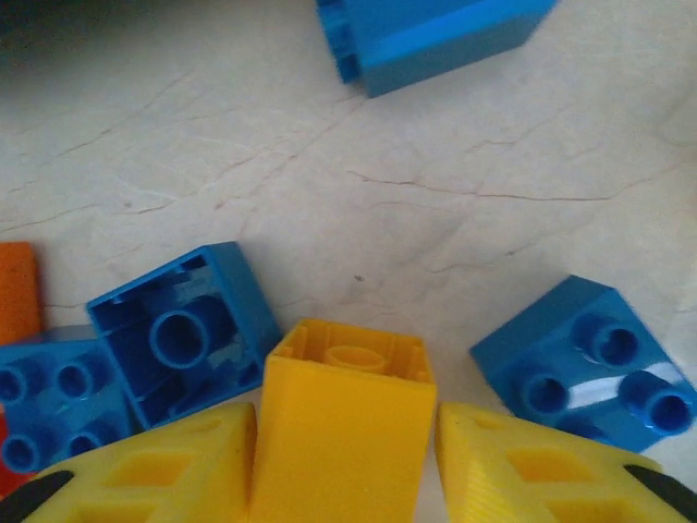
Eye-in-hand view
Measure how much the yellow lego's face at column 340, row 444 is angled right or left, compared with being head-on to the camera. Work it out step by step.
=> Normal (right, down, forward): (0.01, 0.06, -1.00)
Result: 1° left
